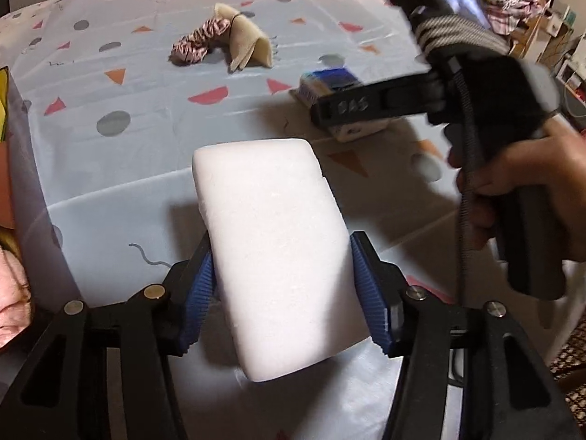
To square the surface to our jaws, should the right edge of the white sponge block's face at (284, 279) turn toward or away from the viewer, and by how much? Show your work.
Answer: Normal (right, down, forward): [0.26, -0.35, -0.90]
Line between the fingertips: [1.00, 0.00, 0.04]
Result: Turn it toward the viewer by 13°
